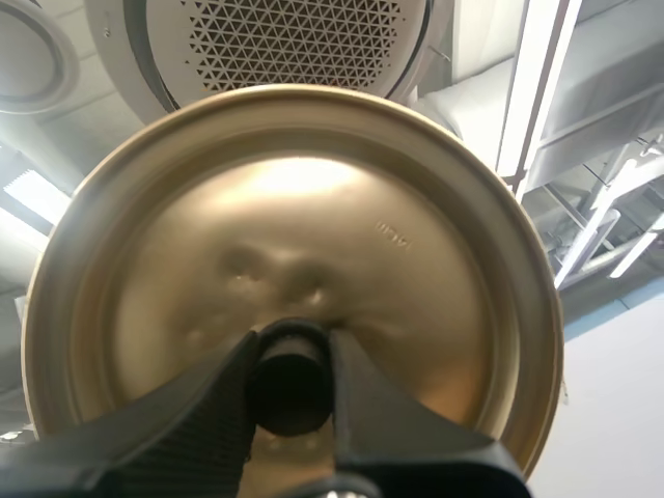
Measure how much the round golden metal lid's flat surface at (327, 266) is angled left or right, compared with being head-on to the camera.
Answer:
1° left
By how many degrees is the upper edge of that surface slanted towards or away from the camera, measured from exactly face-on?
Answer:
5° towards
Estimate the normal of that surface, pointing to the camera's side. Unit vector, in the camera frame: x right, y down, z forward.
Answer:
x=0.00, y=0.04, z=-1.00
